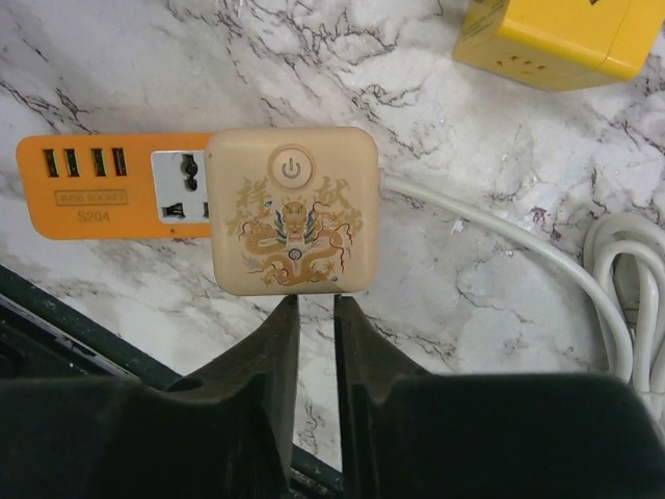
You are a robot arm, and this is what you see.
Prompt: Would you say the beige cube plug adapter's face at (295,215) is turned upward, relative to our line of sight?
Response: No

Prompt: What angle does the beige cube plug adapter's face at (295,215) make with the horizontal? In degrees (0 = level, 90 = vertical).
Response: 3°

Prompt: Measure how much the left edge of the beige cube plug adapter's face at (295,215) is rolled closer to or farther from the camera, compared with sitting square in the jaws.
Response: Closer to the camera by 2°

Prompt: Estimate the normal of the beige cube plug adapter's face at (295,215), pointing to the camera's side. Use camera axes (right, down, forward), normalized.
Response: [0.03, 0.24, -0.97]

